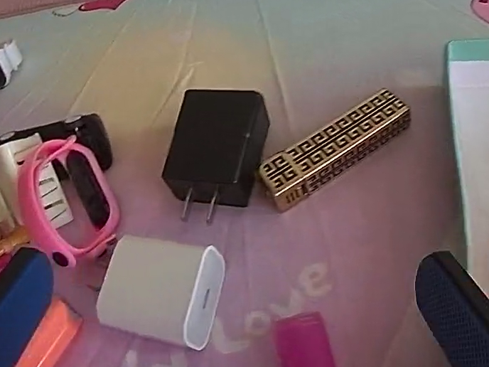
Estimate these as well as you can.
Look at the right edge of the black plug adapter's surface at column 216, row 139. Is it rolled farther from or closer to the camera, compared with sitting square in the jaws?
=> Closer to the camera
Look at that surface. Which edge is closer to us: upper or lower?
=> The lower edge
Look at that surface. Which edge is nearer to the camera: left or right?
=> The right edge
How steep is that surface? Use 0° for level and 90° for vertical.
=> 7°
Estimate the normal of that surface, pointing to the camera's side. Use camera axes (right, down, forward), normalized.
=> x=-0.22, y=-0.44, z=-0.87
